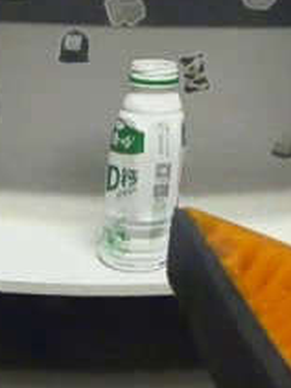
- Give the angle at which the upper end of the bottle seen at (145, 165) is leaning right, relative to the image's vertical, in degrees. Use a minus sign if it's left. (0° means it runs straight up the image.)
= 8
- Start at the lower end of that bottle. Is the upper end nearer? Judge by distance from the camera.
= Yes
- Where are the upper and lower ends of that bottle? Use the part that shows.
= (158, 59) and (128, 270)
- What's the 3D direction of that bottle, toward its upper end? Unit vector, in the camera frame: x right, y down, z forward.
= (0.10, -0.91, -0.40)
